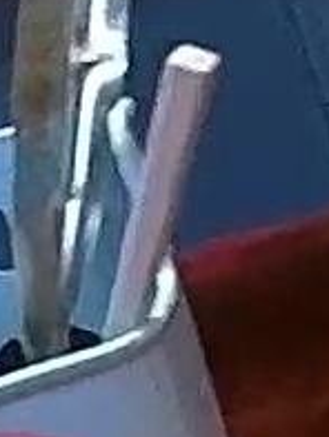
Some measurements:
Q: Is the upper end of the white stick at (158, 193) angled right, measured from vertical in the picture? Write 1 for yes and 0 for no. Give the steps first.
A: Ends: upper (198, 45); lower (119, 341)
Result: 1
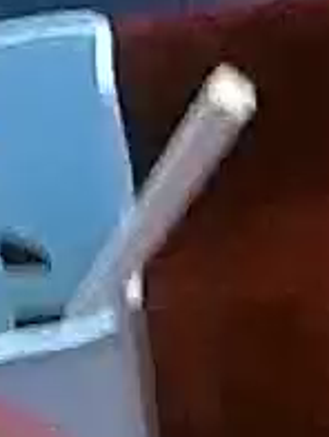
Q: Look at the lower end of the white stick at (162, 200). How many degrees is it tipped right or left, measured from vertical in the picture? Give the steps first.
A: Ends: lower (77, 323); upper (245, 75)
Result: left by 34°
